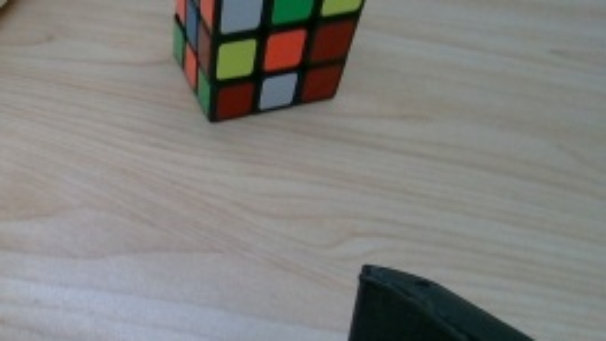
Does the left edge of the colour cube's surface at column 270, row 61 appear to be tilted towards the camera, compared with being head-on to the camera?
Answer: Yes
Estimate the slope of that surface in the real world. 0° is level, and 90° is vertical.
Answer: 90°
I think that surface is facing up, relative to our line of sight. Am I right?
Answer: No
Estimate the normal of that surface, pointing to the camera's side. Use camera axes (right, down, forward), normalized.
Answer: (0.38, 0.69, -0.61)
